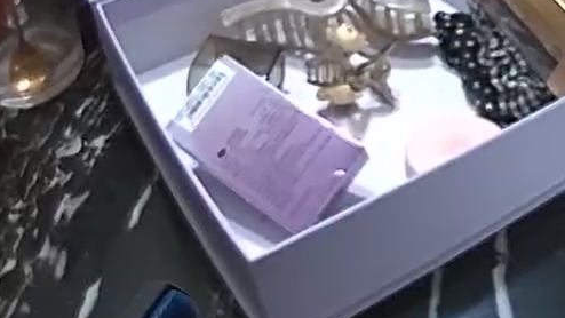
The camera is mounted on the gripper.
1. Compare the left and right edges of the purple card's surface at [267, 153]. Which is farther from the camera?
the left edge
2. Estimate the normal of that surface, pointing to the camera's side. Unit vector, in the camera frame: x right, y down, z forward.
[-0.28, -0.33, -0.90]
